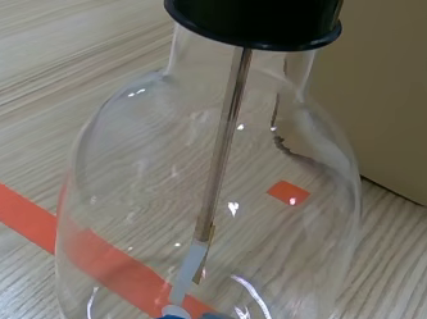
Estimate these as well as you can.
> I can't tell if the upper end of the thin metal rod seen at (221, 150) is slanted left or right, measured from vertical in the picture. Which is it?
right
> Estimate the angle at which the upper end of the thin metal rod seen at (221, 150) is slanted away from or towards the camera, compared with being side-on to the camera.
17 degrees towards
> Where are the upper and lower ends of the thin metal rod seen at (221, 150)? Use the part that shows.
(244, 48) and (201, 241)
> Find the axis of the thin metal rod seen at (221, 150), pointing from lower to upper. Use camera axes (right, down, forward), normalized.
x=0.19, y=-0.94, z=-0.29
